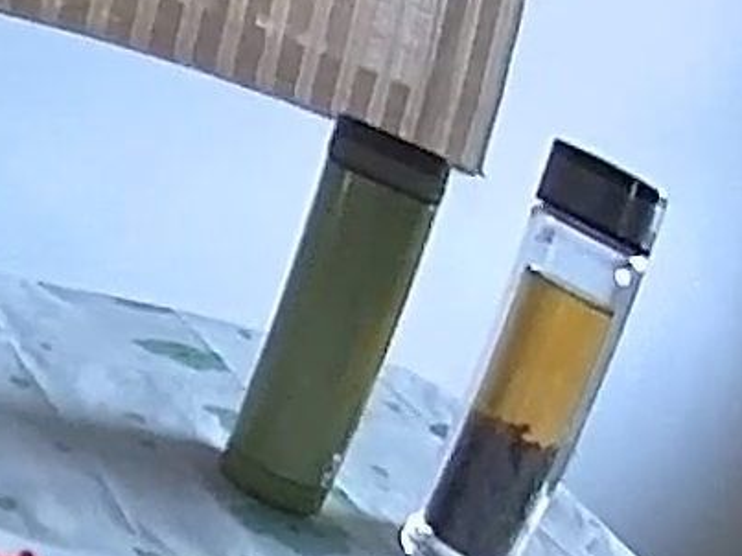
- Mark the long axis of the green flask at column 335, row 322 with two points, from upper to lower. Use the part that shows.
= column 394, row 136 and column 265, row 505
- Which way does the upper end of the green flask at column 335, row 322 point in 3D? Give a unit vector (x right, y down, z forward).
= [0.36, -0.93, -0.09]
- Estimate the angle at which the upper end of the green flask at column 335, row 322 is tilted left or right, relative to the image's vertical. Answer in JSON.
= {"direction": "right", "degrees": 19}
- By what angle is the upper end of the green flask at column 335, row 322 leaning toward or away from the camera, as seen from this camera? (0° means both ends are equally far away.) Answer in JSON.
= {"direction": "toward", "degrees": 8}
